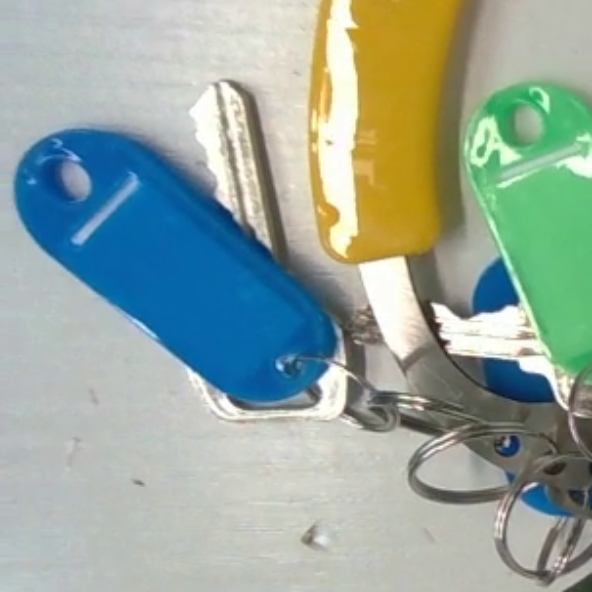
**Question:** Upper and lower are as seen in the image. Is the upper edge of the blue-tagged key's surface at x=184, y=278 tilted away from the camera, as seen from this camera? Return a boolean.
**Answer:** false

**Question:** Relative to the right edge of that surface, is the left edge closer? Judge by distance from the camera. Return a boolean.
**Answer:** false

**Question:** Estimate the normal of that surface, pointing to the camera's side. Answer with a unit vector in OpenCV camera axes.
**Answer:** x=-0.38, y=0.19, z=-0.90

